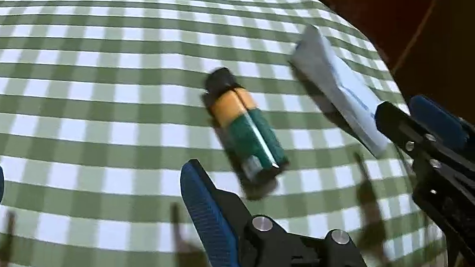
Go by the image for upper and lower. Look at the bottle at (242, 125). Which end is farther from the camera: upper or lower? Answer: the upper end
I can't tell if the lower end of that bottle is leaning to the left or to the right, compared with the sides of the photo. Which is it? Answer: to the right
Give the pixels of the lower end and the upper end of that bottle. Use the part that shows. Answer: (273, 178) and (209, 74)
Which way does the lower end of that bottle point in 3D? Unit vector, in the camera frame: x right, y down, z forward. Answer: x=0.49, y=0.78, z=-0.39
